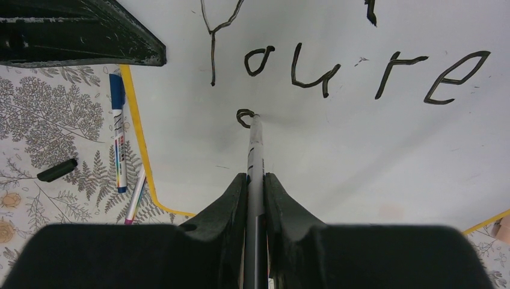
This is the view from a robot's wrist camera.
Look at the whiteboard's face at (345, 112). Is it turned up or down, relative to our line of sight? Down
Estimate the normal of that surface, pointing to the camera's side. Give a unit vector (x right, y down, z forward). (-0.07, 0.74, -0.66)
